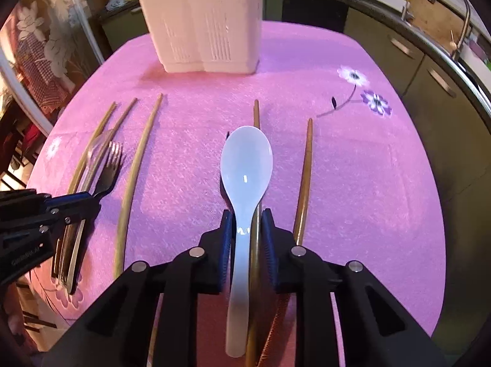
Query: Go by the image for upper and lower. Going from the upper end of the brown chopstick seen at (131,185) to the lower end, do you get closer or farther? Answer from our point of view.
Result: Closer
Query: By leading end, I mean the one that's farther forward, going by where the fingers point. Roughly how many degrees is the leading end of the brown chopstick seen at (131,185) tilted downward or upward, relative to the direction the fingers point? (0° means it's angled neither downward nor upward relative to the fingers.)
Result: 47° up
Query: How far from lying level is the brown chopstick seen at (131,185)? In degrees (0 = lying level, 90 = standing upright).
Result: 0°
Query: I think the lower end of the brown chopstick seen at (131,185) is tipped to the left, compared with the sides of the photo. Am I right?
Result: Yes
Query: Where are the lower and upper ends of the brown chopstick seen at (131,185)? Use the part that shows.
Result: (118,279) and (162,93)
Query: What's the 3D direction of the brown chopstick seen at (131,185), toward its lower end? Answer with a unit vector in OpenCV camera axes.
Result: x=0.01, y=0.91, z=-0.41
